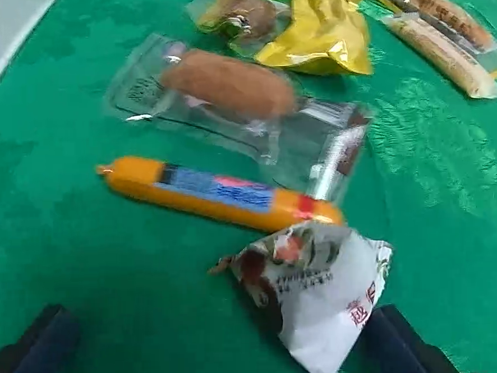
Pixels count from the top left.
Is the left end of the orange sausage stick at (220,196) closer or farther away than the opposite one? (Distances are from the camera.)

Farther away.

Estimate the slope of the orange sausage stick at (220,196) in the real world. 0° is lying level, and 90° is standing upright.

2 degrees.

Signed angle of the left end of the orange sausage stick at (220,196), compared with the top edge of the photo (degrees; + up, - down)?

11

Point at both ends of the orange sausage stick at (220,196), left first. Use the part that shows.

(96,172) and (343,222)

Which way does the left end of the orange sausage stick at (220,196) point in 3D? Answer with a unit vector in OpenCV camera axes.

[-0.98, -0.19, 0.09]

